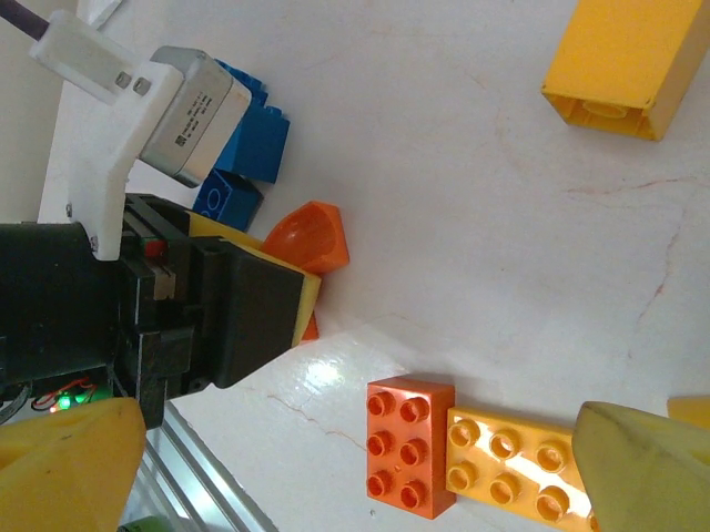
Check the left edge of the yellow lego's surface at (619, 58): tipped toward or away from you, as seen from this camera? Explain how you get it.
Normal (right, down, forward): [-0.64, -0.07, -0.77]
Result: away from me

